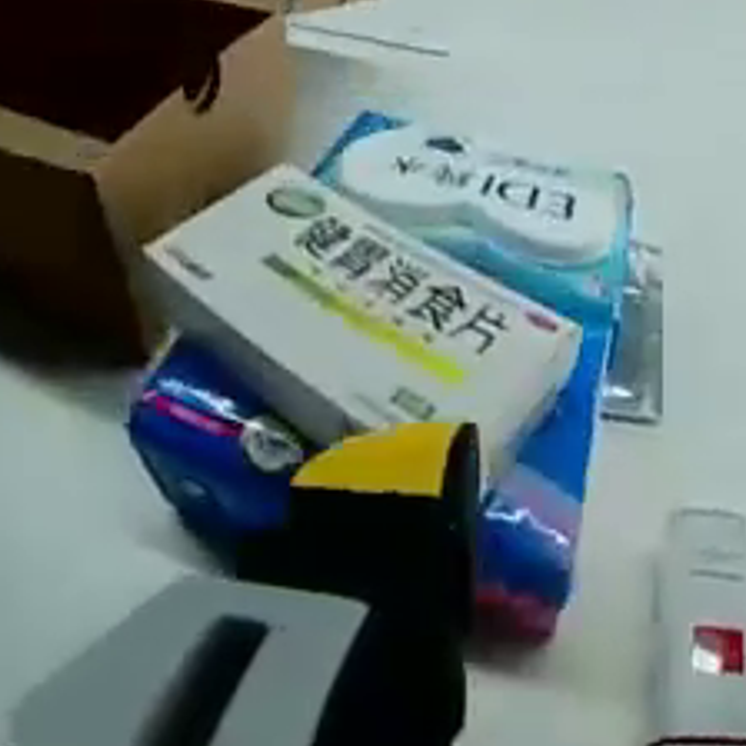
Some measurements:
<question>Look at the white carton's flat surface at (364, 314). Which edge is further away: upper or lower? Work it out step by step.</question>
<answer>Normal (right, down, forward): (-0.04, -0.62, -0.78)
Result: Upper.</answer>
